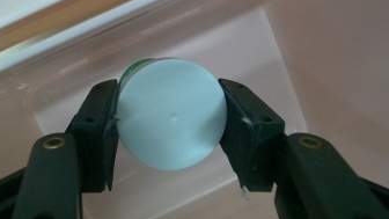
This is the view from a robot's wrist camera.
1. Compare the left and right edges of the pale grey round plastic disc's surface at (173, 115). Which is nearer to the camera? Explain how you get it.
Normal (right, down, forward): x=0.24, y=0.18, z=-0.95
Result: The left edge
